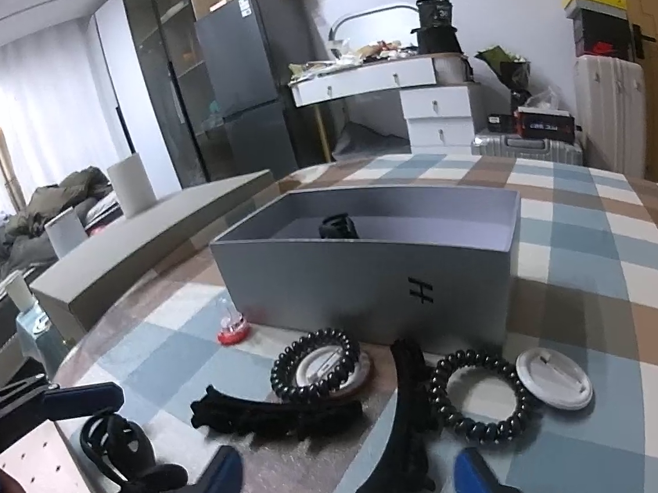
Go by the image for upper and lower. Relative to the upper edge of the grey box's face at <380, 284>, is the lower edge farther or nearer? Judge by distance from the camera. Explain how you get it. Normal (right, down, forward): x=-0.45, y=0.43, z=-0.78
Result: farther
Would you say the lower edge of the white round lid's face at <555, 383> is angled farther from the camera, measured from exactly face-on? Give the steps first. Normal (right, down, forward): x=-0.02, y=-0.93, z=-0.37
Result: no
